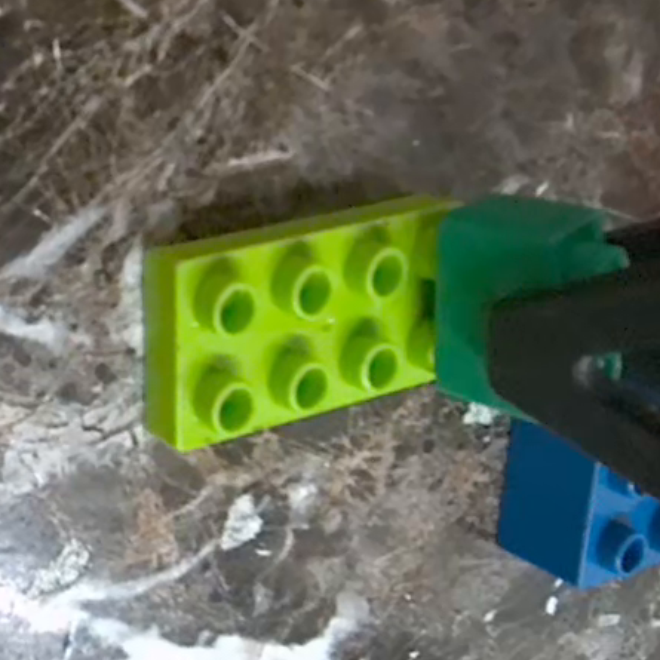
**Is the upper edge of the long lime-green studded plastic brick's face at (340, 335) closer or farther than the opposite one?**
Closer.

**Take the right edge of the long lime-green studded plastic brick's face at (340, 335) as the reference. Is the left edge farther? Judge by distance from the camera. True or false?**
False.

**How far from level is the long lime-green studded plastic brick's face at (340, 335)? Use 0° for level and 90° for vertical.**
6 deg.

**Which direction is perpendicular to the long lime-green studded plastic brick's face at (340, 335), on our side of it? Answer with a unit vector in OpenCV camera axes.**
x=0.65, y=0.19, z=-0.74

